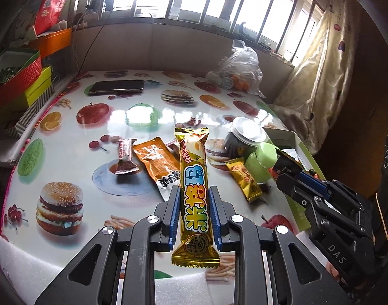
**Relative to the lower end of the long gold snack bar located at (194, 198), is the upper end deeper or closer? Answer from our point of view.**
Deeper.

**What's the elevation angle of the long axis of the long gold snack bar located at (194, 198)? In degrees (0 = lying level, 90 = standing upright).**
8 degrees.

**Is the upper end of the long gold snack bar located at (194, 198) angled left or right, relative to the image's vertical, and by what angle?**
Left by 2 degrees.

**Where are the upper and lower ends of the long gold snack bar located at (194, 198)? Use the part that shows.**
(191, 127) and (197, 268)

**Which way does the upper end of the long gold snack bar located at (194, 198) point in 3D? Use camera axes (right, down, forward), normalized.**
(-0.04, -0.83, 0.55)

